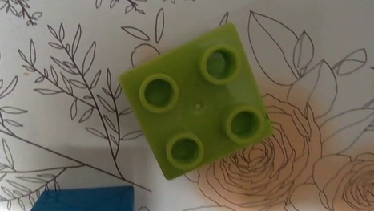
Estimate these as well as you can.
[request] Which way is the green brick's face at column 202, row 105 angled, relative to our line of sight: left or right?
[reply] Right.
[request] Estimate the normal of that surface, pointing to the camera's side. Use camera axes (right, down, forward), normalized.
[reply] x=0.17, y=0.11, z=-0.98
